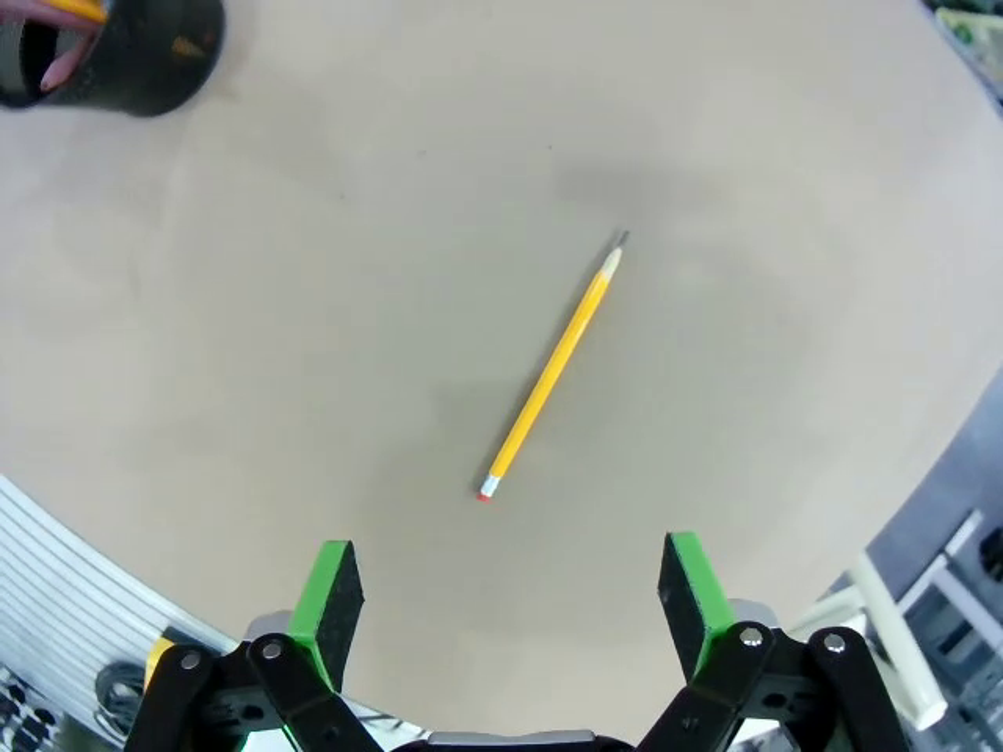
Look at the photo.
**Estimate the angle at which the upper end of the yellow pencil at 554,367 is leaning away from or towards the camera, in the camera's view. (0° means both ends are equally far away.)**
14 degrees towards

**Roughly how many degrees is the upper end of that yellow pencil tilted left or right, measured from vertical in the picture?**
29 degrees right

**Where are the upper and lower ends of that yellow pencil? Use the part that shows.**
627,233 and 480,500

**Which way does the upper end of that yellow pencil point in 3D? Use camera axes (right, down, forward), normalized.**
x=0.45, y=-0.85, z=-0.28

